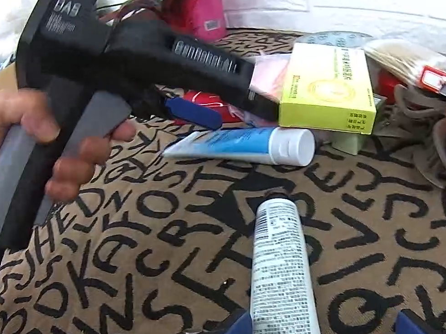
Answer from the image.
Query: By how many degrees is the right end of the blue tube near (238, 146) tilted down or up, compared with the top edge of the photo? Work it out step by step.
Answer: Ends: right (315, 149); left (162, 146)
Result: 1° down
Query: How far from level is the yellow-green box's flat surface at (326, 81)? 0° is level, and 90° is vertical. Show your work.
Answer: Normal (right, down, forward): (-0.14, -0.75, -0.65)
Up: (-0.28, -0.78, -0.56)
Result: 10°
